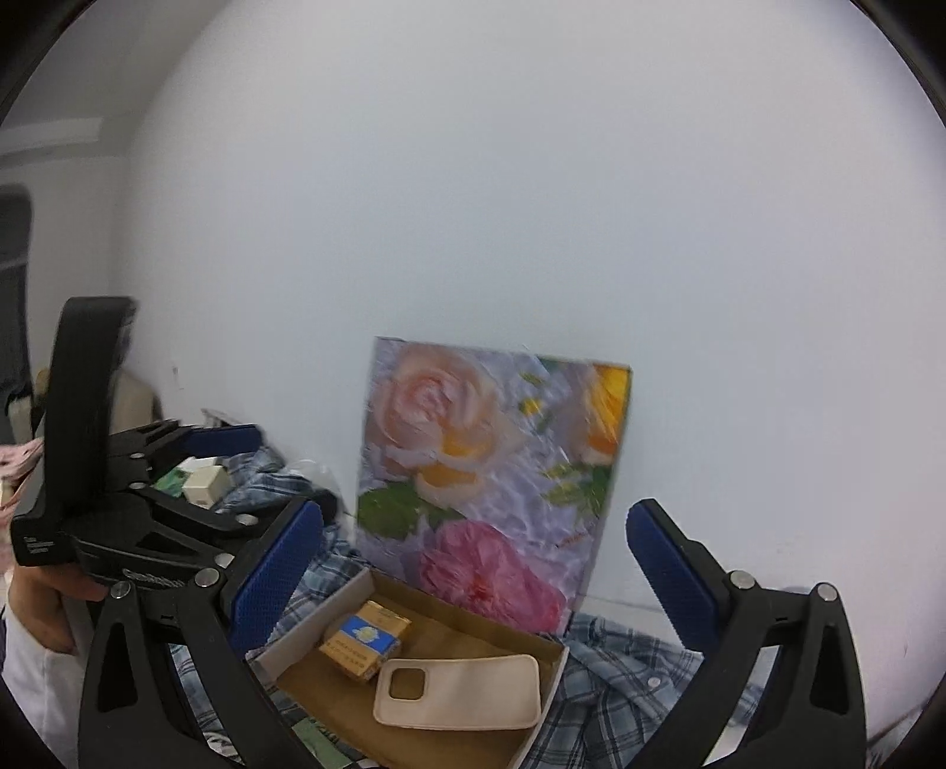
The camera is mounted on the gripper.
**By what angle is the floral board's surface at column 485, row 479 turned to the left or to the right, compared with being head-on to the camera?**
26° left

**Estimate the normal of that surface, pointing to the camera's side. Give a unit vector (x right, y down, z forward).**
[-0.46, -0.04, -0.89]

